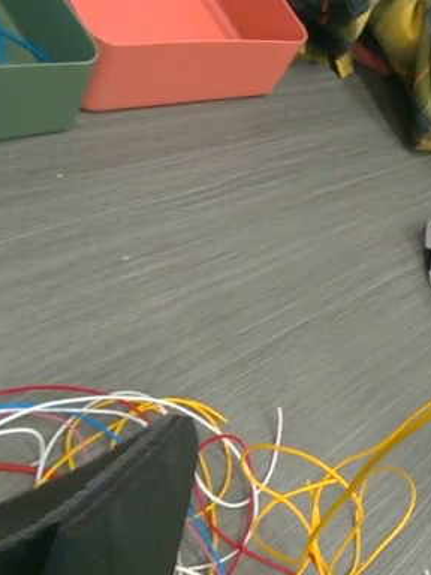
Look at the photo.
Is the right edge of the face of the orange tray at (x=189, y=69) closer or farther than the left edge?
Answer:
Farther.
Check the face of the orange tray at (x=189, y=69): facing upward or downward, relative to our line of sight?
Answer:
Down.
